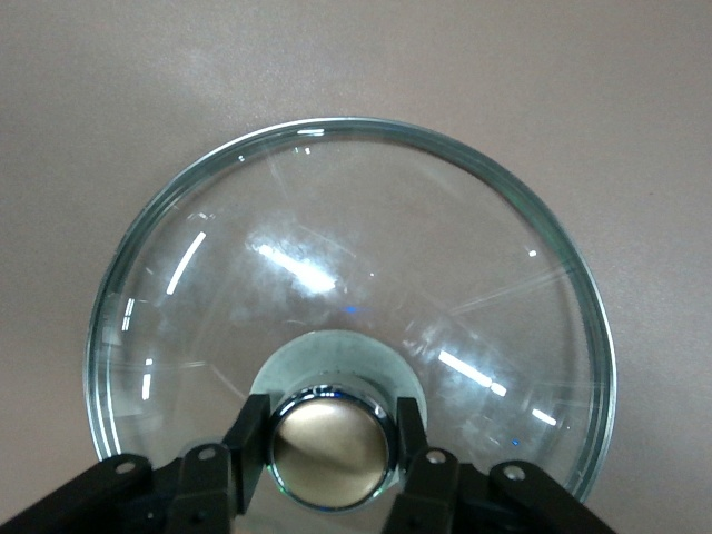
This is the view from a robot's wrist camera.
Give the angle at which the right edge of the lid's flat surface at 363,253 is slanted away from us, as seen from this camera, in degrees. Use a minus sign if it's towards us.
-1
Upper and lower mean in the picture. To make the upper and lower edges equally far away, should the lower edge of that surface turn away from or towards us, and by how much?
Turn it 3 deg towards us
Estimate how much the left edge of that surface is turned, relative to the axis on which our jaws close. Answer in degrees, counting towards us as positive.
-2
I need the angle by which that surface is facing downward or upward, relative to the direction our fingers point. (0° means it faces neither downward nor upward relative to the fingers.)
0 deg
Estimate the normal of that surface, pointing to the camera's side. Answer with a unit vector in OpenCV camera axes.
[-0.04, 0.09, -1.00]
